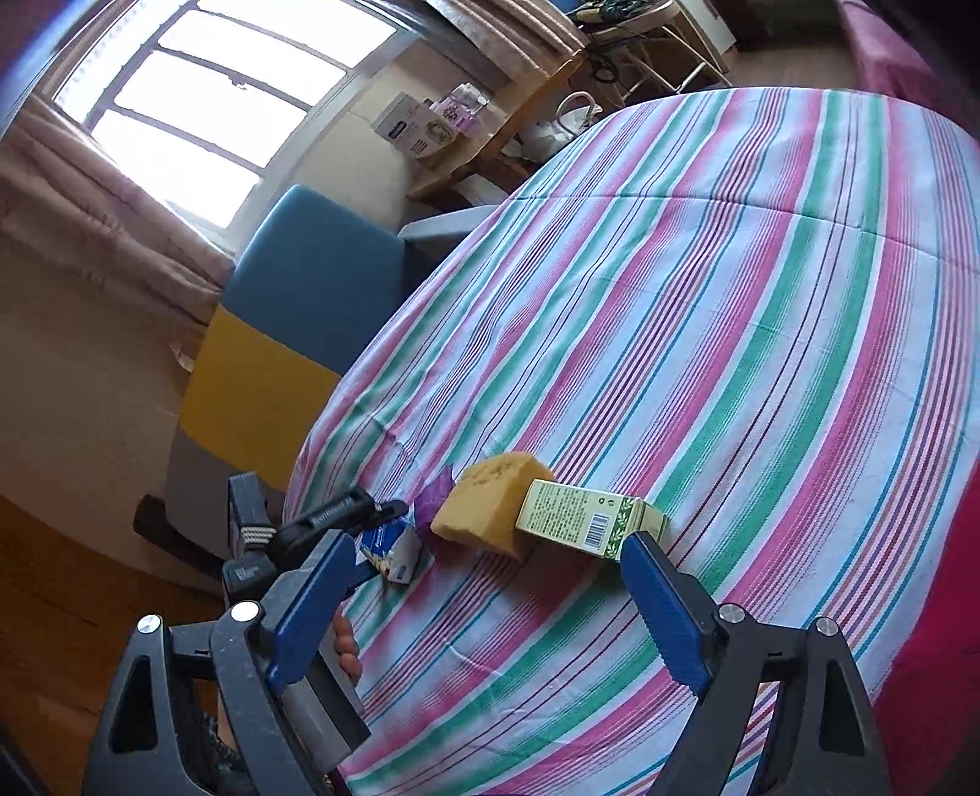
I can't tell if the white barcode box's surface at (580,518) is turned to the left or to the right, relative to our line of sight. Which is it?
Left.

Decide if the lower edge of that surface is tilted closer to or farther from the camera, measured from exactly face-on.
Closer.

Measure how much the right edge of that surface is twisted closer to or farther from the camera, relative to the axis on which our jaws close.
Closer by 47°.

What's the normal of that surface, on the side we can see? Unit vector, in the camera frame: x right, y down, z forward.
x=-0.72, y=-0.47, z=-0.51

